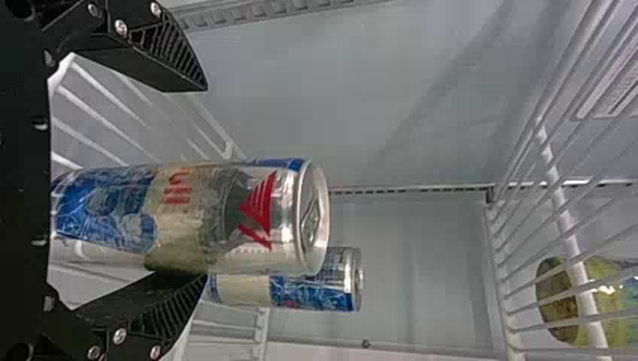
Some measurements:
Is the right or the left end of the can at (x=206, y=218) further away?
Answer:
Left
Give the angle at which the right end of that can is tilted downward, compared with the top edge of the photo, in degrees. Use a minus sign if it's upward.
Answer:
0
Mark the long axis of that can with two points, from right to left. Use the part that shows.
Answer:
(x=328, y=218) and (x=48, y=218)
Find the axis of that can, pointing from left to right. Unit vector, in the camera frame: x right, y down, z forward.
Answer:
[0.96, -0.03, -0.27]
